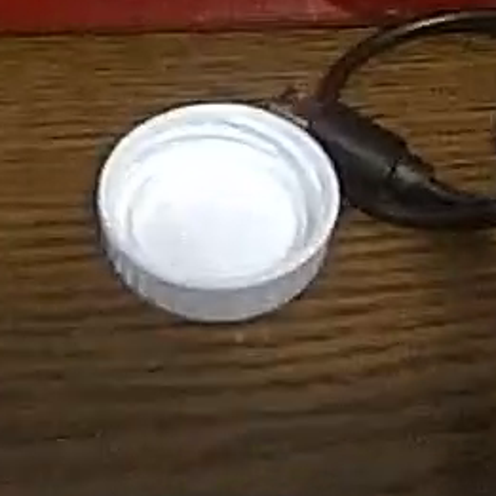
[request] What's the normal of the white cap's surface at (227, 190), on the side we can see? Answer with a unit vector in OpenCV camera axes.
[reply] (0.00, -0.55, -0.83)
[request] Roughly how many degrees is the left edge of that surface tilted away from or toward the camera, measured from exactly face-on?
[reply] Away from the camera by 1°
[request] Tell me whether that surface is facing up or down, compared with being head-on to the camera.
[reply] Up
